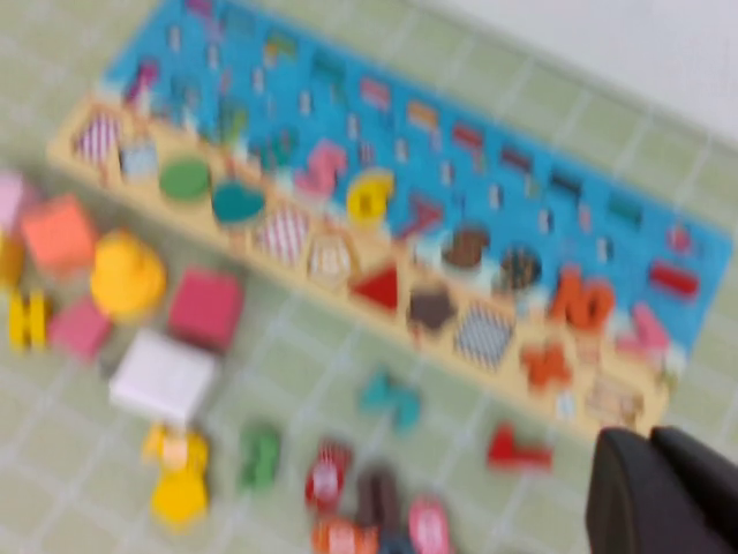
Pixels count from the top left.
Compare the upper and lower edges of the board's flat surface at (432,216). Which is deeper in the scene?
upper
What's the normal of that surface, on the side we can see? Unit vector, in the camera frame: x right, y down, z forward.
(0.10, -0.30, -0.95)
